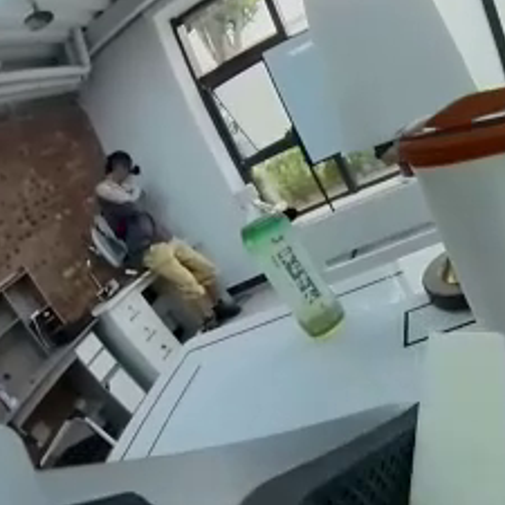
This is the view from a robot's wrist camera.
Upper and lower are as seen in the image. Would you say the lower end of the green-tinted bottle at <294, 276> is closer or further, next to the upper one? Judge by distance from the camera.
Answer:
Further.
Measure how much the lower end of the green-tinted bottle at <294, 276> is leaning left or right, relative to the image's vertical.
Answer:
34° right.
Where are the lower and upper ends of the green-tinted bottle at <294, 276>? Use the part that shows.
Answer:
<333, 331> and <258, 219>
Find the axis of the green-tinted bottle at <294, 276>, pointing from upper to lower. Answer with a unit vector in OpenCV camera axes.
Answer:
x=0.53, y=0.81, z=0.26
